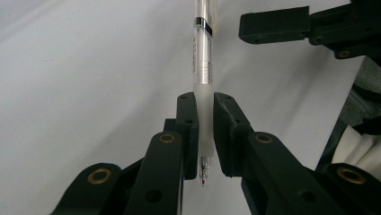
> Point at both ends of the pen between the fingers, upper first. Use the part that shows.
(202, 0) and (206, 187)
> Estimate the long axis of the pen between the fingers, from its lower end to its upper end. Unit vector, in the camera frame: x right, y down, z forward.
[-0.02, -1.00, -0.01]
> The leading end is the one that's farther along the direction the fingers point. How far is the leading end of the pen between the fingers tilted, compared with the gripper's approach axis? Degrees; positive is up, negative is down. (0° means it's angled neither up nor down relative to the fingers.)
73
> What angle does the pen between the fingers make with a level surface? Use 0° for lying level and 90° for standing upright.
14 deg
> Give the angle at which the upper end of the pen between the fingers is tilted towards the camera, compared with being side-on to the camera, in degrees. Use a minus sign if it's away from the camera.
-3
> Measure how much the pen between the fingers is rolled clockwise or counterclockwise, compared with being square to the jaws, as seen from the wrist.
1 deg counterclockwise
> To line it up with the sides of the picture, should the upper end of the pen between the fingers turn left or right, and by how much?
turn it 1 deg right
